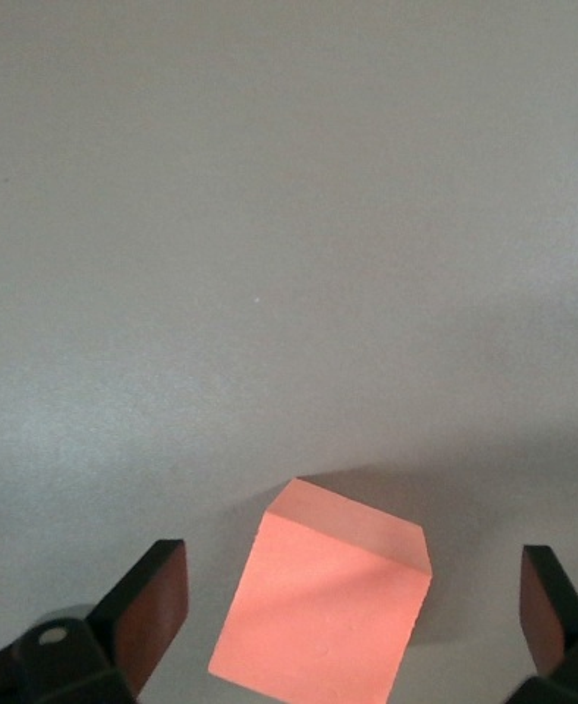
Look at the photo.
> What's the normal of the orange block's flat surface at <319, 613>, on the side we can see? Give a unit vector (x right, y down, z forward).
[-0.18, -0.03, -0.98]
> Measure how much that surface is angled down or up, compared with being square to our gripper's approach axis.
Up by 6 deg
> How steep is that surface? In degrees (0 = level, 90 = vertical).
0 deg
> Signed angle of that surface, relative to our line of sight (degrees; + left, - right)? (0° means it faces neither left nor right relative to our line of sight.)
7
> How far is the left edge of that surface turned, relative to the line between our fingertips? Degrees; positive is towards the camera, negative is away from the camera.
0
